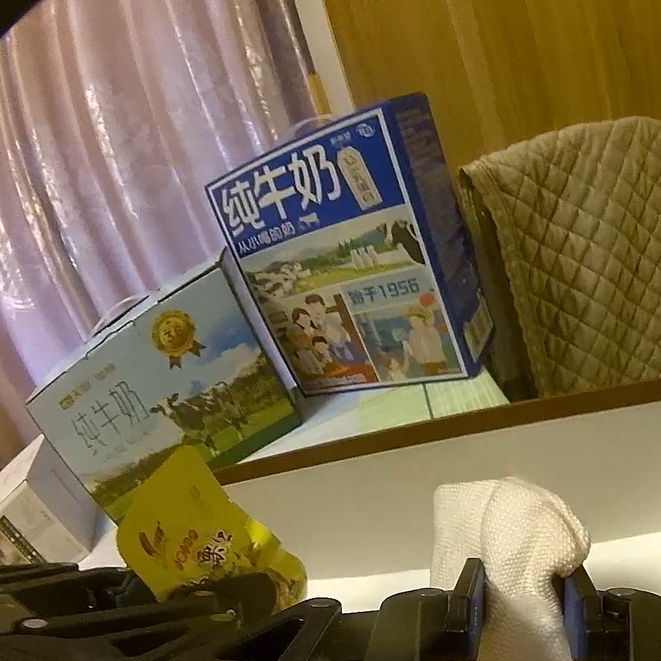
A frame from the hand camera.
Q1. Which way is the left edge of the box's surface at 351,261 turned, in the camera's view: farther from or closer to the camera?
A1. farther

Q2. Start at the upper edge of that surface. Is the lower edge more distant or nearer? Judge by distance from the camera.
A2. more distant

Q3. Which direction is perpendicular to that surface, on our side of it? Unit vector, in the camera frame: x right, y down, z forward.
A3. (-0.46, 0.50, -0.73)

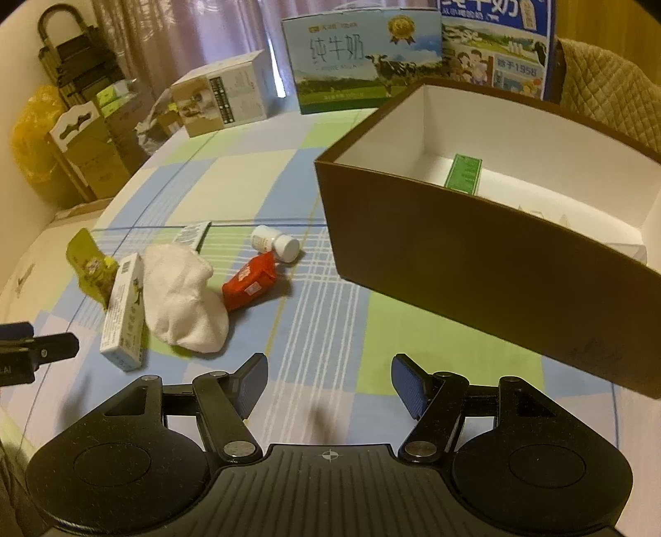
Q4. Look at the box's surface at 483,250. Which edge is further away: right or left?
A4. left

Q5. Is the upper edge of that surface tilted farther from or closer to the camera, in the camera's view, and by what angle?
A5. closer by 42 deg

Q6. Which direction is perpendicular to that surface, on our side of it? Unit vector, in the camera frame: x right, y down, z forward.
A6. (-0.51, 0.70, -0.50)

